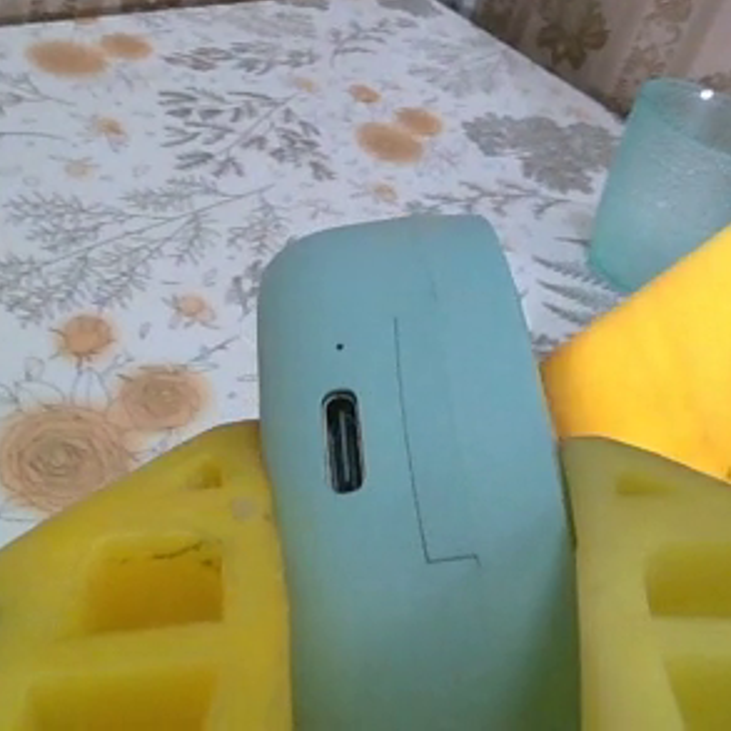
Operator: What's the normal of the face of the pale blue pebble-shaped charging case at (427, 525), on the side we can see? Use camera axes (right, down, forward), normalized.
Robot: x=-0.05, y=-0.40, z=-0.92
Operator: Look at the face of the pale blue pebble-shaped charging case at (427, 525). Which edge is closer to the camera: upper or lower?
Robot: lower
